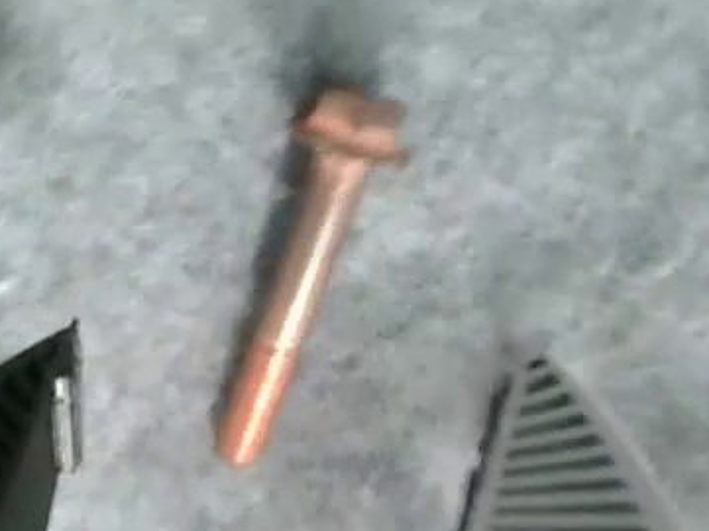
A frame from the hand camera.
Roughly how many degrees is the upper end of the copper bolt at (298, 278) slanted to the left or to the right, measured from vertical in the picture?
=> to the right by 20 deg
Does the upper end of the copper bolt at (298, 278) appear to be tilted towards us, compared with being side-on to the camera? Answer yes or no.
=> yes
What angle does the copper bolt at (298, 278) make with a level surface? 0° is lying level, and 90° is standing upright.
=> 5 deg
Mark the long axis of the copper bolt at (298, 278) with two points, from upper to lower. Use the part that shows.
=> (368, 91) and (229, 463)
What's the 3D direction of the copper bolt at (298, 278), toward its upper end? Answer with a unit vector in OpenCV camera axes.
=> x=0.34, y=-0.88, z=-0.32
